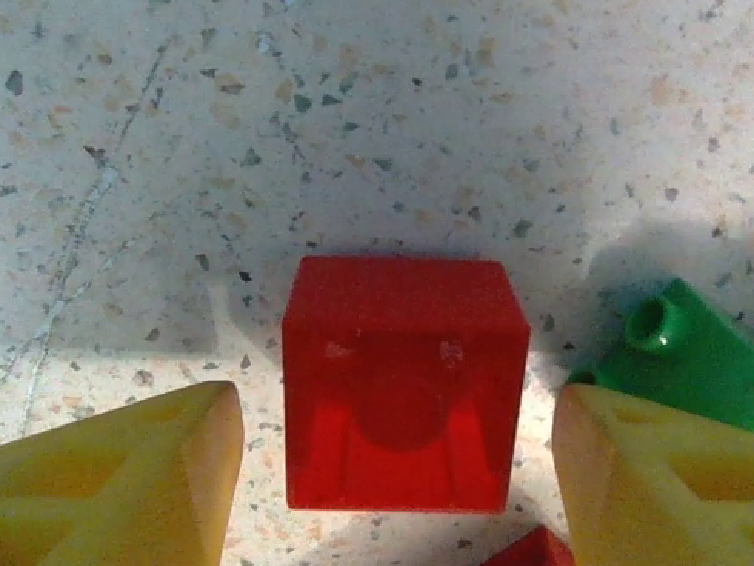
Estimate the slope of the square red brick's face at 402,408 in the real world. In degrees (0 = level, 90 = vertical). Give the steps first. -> Normal (right, down, forward): x=-0.02, y=0.42, z=-0.91
Up: x=-0.01, y=0.45, z=-0.89
Result: 2 degrees
